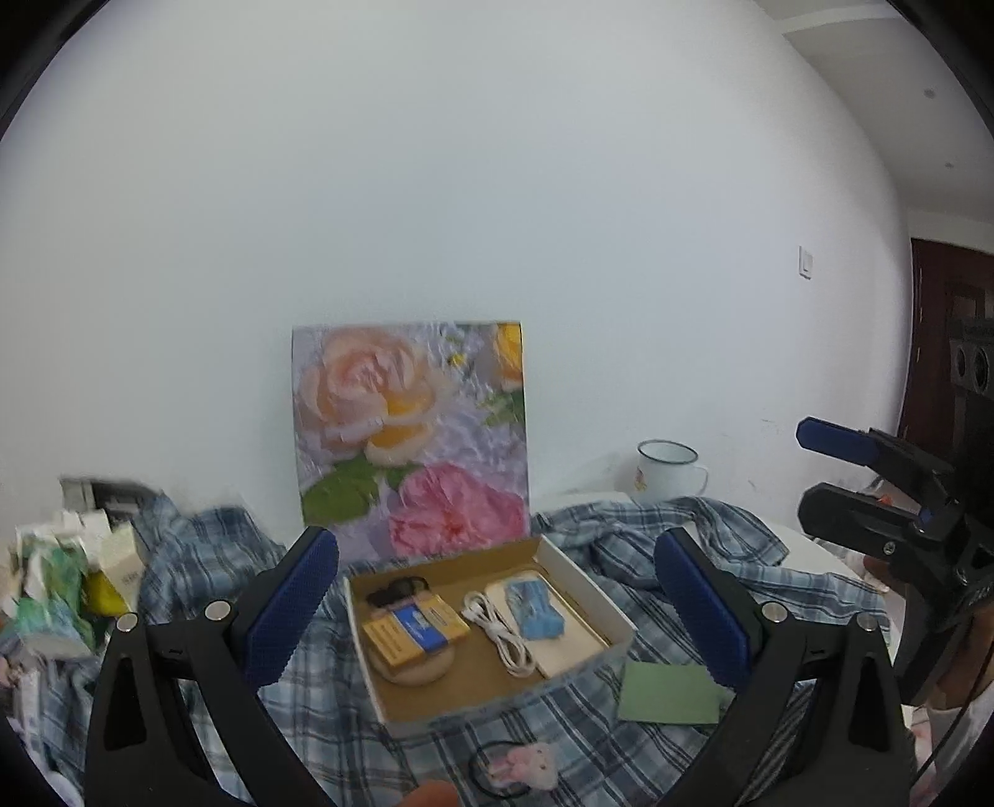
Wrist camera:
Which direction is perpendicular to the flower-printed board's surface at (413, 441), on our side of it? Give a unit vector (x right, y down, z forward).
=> [0.27, -0.04, -0.96]
